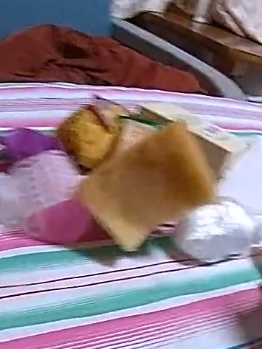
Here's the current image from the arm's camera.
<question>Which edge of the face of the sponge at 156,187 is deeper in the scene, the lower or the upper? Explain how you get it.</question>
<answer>Normal (right, down, forward): [0.08, 0.30, -0.95]
Result: Lower</answer>
